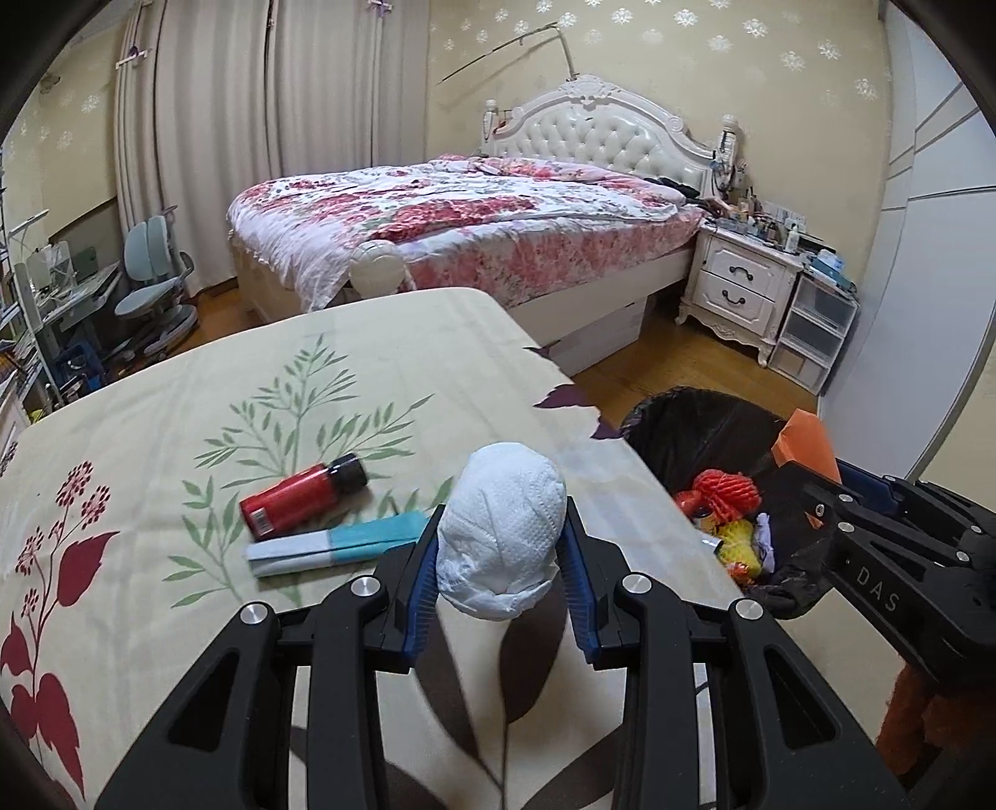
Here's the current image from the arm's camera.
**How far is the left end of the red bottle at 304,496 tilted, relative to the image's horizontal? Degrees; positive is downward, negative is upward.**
28

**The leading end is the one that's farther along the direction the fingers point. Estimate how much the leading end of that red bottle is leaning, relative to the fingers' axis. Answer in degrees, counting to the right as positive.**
51

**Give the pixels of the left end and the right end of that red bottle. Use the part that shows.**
247,527 and 362,466

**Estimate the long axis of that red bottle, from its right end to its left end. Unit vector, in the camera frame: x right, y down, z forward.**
x=-0.75, y=0.38, z=-0.54

